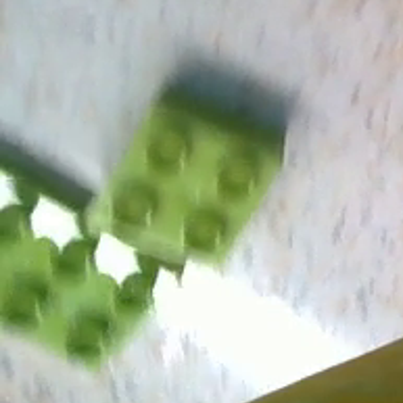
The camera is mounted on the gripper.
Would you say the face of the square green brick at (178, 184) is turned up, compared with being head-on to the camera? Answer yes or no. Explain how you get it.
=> Normal (right, down, forward): (-0.10, 0.39, -0.91)
Result: No
